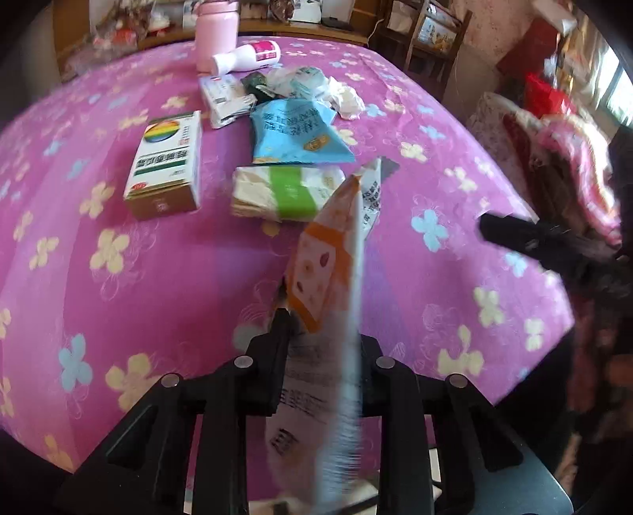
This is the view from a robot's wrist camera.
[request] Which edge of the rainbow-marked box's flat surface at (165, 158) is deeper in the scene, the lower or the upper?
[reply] Upper.
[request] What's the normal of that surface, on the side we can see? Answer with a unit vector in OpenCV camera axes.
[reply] [0.21, -0.47, -0.85]
